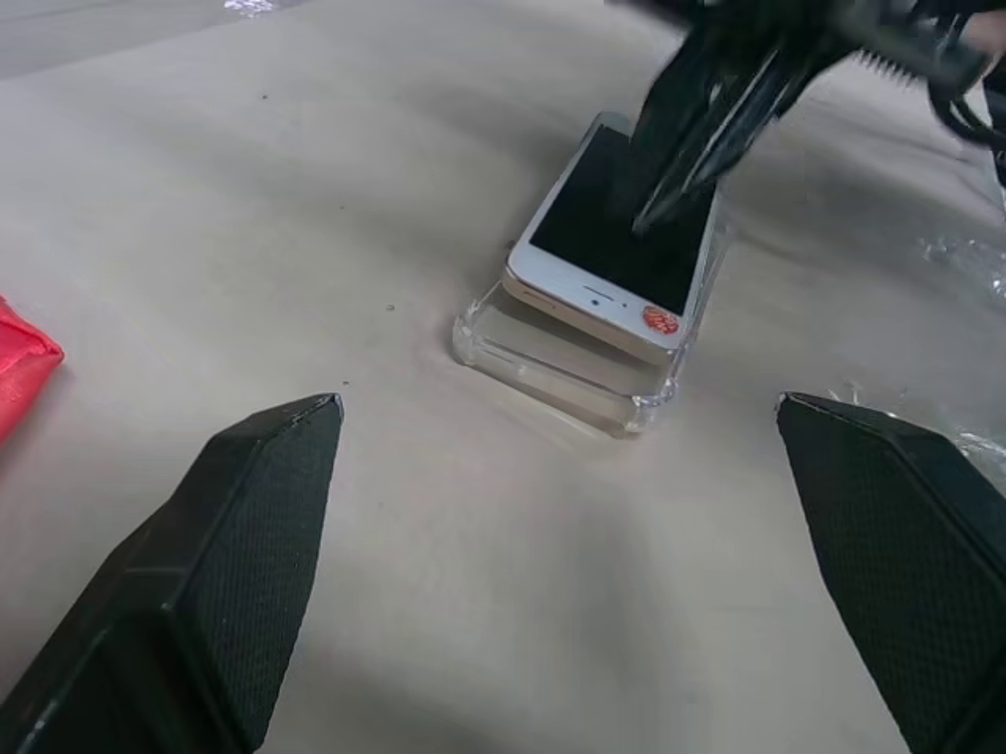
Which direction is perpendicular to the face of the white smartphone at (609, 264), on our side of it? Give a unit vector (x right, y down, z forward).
(0.23, -0.64, -0.73)
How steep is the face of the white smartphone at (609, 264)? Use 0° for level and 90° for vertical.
1°
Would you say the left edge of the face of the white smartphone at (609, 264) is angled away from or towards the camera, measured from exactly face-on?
towards the camera
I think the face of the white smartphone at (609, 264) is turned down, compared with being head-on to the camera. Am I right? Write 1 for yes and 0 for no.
0
